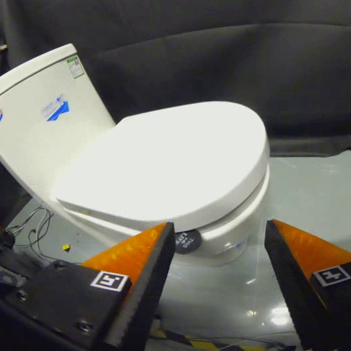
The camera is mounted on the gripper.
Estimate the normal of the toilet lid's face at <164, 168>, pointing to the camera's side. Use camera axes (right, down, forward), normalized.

(-0.47, -0.60, -0.65)

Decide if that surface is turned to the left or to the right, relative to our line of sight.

To the left.

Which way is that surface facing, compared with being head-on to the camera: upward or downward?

Upward.

